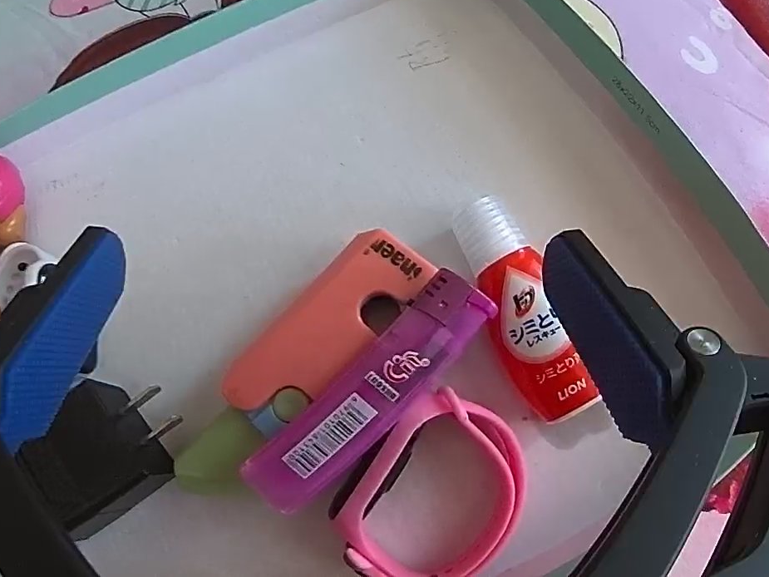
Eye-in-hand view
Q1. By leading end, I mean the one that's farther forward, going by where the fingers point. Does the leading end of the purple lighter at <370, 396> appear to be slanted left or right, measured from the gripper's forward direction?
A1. right

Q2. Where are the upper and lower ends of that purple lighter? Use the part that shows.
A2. <468, 282> and <262, 498>

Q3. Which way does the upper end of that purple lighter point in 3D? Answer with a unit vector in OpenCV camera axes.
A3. x=0.64, y=-0.75, z=0.15

